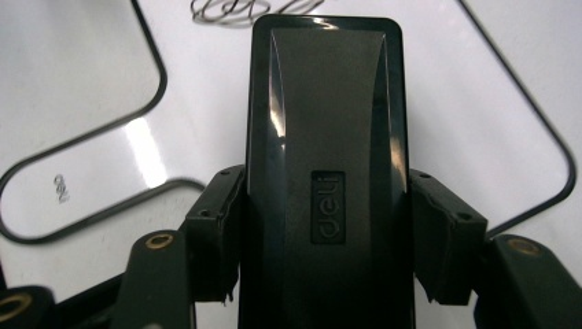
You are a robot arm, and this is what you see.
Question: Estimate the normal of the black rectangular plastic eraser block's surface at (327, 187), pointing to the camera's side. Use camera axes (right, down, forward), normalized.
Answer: (0.02, -0.15, -0.99)

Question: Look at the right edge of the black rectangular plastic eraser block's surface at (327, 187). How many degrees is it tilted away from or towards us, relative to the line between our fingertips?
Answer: Away by 1°.

